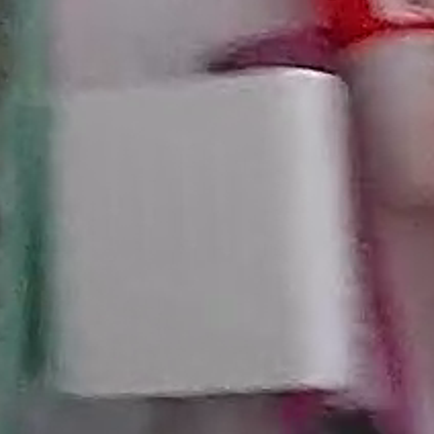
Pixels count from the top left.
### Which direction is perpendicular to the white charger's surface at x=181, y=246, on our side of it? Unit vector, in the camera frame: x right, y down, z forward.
[-0.18, -0.10, -0.98]

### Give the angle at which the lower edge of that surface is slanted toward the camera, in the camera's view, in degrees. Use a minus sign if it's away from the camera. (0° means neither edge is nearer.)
5

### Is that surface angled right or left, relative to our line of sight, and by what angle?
12 degrees left.

